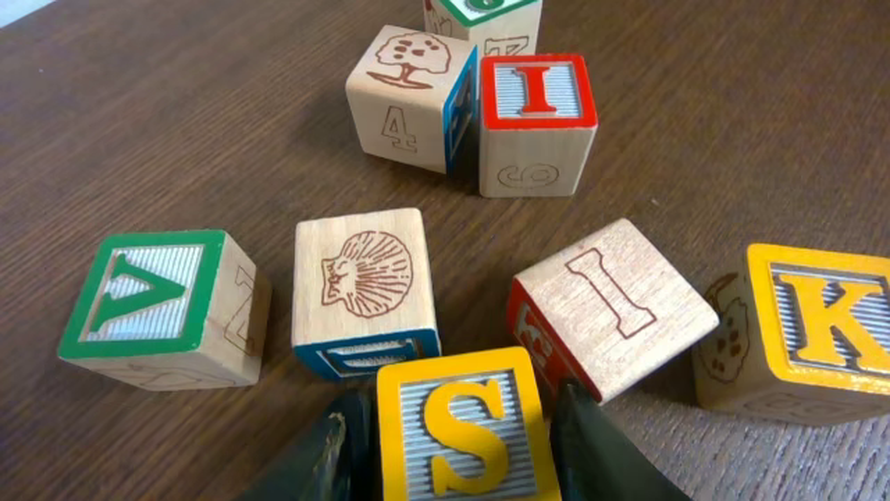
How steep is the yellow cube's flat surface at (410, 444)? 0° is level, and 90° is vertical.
4°
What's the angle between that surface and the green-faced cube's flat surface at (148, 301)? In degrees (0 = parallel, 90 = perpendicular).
3°
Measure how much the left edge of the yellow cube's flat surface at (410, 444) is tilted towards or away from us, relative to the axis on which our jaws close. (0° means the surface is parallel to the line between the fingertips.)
2° away
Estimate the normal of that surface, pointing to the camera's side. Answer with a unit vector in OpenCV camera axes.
[-0.04, -0.43, -0.90]
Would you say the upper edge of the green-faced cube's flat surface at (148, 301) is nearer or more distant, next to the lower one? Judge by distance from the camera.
more distant
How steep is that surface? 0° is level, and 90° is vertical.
2°
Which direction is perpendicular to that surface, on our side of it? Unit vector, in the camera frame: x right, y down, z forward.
[-0.03, -0.47, -0.88]
